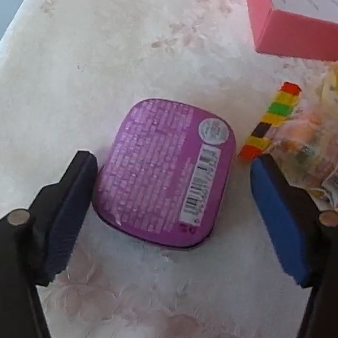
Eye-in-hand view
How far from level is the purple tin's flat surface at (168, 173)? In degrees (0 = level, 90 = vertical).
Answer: 1 deg
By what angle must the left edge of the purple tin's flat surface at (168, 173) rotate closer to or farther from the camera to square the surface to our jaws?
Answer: turn it farther from the camera by 3 deg
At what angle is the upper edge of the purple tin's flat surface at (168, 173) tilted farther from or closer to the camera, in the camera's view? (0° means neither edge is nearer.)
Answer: farther from the camera by 17 deg
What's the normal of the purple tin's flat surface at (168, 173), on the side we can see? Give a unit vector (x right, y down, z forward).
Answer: [0.07, -0.30, -0.95]
